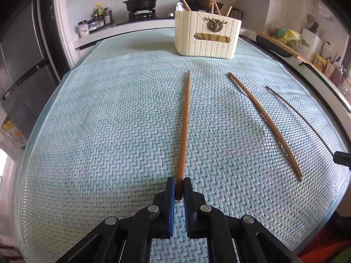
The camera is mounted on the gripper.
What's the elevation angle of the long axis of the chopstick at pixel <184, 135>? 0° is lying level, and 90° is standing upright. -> 1 deg
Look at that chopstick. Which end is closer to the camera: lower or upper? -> lower
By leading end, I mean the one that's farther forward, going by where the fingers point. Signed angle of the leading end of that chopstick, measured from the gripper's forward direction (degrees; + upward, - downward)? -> 42
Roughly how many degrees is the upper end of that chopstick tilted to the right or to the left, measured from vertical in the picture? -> right by 5 deg
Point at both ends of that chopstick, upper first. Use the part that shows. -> <189, 70> and <178, 199>
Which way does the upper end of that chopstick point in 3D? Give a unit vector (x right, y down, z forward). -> x=0.11, y=-0.77, z=0.63
